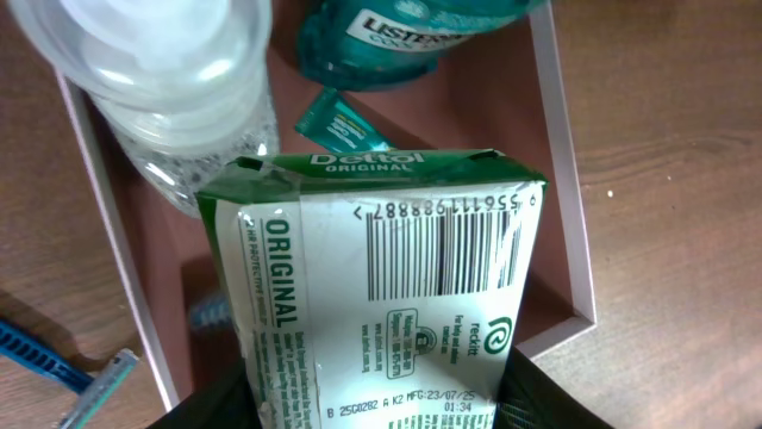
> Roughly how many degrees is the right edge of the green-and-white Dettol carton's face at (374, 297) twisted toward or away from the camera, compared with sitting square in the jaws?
Away by 8°.
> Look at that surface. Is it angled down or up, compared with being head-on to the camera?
Down.
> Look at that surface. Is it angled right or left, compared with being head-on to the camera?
Right.
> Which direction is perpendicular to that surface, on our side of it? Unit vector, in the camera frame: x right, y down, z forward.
x=0.14, y=0.36, z=-0.92
